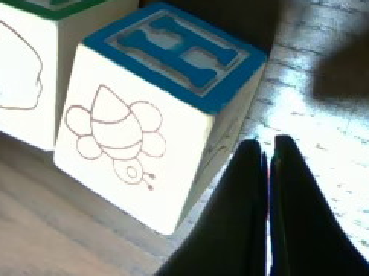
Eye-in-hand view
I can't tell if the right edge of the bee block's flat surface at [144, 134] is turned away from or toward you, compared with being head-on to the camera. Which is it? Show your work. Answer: Normal (right, down, forward): (-0.48, 0.44, -0.76)
Result: Toward.
